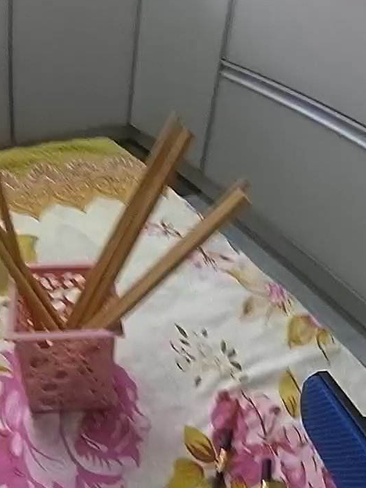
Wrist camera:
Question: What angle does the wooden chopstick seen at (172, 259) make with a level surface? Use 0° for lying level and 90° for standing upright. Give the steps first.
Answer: Ends: left (93, 332); right (249, 186)
Axis, right to left (right, down, forward): [-0.65, 0.61, 0.45]
Up: [0.16, -0.79, -0.60]
Result: 59 degrees.

